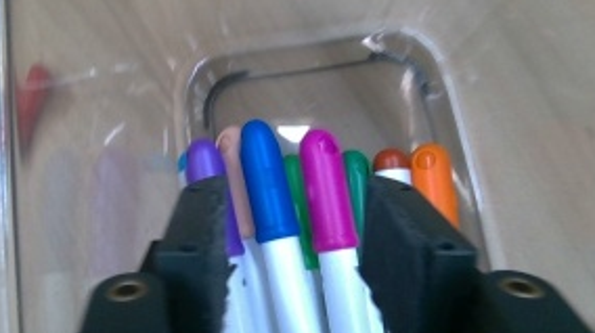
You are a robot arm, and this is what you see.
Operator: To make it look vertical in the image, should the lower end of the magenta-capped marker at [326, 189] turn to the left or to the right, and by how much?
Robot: Turn it to the left by 11 degrees.
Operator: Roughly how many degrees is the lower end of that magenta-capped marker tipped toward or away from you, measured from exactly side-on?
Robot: Toward me by 10 degrees.
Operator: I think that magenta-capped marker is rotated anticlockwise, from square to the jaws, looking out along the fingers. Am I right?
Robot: Yes.
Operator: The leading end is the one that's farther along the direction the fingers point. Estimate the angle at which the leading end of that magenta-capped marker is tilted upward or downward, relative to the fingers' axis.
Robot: Upward by 60 degrees.
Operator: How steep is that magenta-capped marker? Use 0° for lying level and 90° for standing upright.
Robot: 2 degrees.
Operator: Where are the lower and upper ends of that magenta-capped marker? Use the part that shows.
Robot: [338, 249] and [314, 130]
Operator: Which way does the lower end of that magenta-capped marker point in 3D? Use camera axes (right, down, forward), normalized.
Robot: x=0.18, y=0.96, z=-0.23
